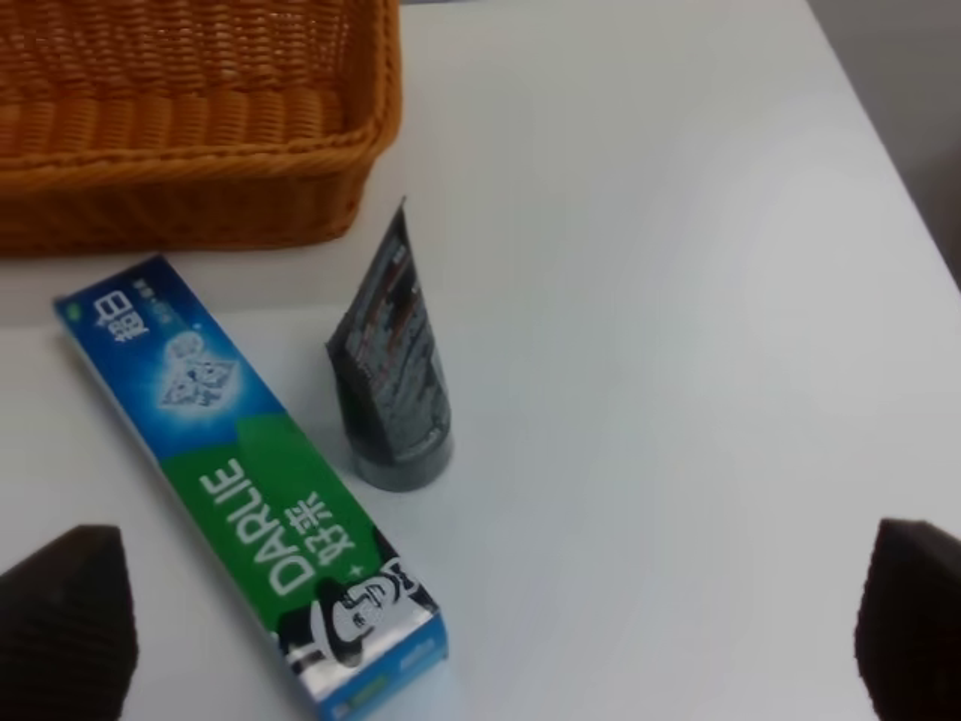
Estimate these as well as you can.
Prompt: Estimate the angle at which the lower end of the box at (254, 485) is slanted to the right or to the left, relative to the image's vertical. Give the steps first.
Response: Ends: lower (400, 694); upper (104, 272)
Result: right by 35°

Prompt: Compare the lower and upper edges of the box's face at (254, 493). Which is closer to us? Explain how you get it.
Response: Normal (right, down, forward): (0.00, -0.60, -0.80)
Result: lower

